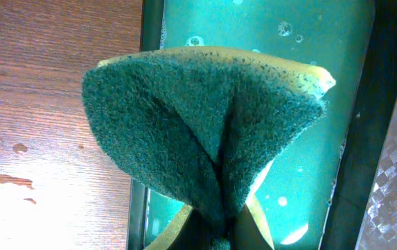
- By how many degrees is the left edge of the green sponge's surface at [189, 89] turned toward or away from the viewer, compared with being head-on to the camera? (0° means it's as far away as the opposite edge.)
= 9 deg away
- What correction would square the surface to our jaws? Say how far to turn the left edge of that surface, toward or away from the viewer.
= Turn it 1 deg toward the viewer
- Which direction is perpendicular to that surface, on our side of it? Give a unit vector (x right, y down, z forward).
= x=-0.12, y=0.26, z=-0.96
